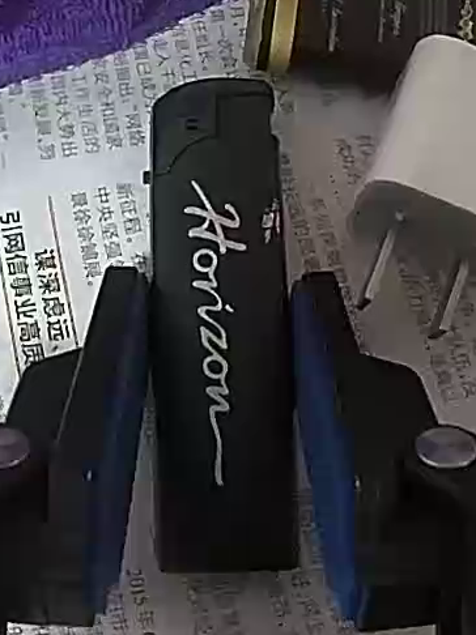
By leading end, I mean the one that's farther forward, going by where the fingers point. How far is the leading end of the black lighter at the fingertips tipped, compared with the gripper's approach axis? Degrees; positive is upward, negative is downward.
48
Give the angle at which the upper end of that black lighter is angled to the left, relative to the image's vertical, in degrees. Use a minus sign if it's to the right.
3
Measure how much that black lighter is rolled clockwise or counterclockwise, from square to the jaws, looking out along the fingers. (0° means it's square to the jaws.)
Counterclockwise by 3°
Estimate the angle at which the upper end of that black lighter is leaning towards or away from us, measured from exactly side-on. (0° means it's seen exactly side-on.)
Away from us by 11°
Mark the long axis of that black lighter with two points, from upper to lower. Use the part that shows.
(208, 77) and (230, 573)
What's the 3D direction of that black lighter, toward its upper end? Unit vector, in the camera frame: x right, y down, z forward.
x=-0.05, y=-0.98, z=0.18
